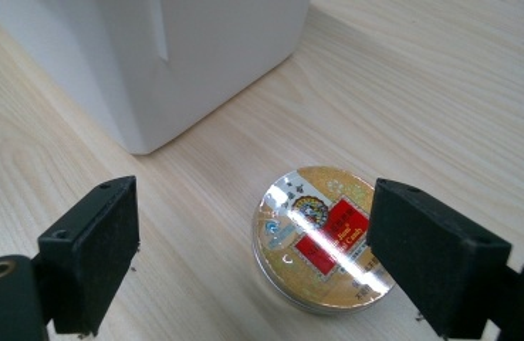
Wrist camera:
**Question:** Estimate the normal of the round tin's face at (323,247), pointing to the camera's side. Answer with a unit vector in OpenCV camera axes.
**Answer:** x=0.15, y=-0.51, z=-0.85

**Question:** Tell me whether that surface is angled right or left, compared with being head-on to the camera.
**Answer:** right

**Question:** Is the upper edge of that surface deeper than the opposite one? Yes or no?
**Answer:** yes

